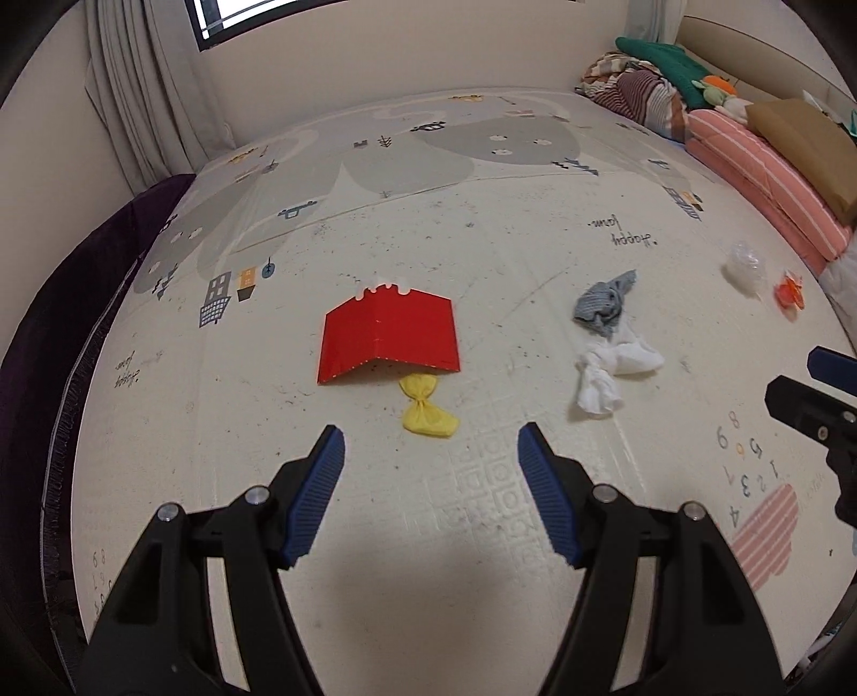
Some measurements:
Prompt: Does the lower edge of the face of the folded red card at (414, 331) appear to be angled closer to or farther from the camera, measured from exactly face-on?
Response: Closer.

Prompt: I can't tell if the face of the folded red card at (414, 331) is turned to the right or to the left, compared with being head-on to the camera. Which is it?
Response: Right.

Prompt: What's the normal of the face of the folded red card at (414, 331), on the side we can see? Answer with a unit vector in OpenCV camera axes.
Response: x=0.42, y=-0.48, z=-0.77

